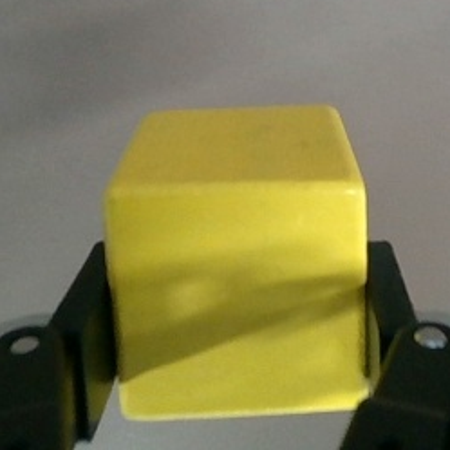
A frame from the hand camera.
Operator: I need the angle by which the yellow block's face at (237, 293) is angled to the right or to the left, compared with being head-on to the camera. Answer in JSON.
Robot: {"direction": "left", "degrees": 2}
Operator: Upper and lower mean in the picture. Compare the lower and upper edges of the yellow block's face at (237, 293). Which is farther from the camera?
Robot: Lower.
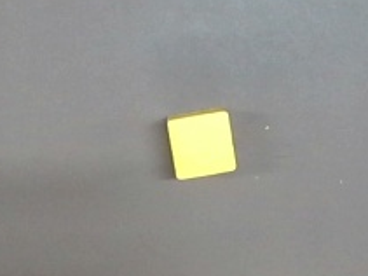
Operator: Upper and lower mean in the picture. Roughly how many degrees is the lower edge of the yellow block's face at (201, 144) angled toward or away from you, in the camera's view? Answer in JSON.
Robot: {"direction": "away", "degrees": 4}
